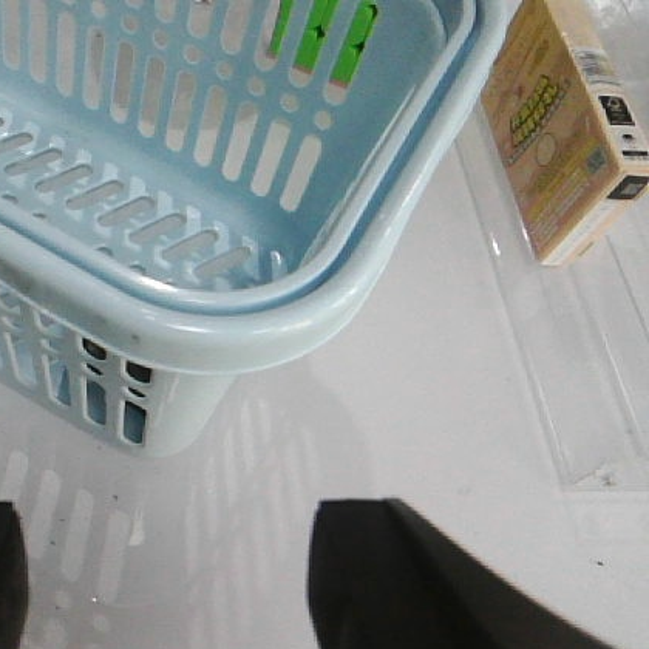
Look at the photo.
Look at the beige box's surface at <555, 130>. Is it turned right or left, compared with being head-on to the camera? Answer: left
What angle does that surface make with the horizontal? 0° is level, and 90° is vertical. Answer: 90°
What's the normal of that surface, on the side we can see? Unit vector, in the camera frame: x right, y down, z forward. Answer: [-0.94, -0.02, -0.33]
